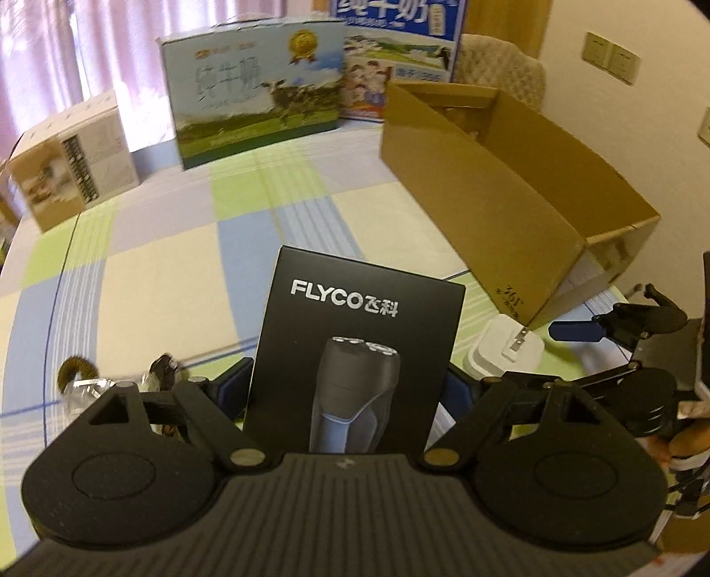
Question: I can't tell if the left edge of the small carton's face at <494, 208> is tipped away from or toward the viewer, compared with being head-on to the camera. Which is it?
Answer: away

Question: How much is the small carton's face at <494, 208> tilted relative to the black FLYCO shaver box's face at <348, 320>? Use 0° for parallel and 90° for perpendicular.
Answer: 77 degrees

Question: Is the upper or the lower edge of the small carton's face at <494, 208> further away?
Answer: lower

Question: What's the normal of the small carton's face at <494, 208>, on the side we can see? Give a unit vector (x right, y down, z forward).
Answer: [-0.93, 0.27, -0.26]

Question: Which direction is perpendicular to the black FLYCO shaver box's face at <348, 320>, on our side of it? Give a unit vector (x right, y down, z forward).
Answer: [0.02, -0.05, -1.00]

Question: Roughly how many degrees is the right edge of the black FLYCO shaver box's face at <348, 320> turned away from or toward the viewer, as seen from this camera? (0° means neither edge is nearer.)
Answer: 0 degrees

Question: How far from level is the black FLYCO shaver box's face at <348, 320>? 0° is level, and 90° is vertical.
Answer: 35 degrees

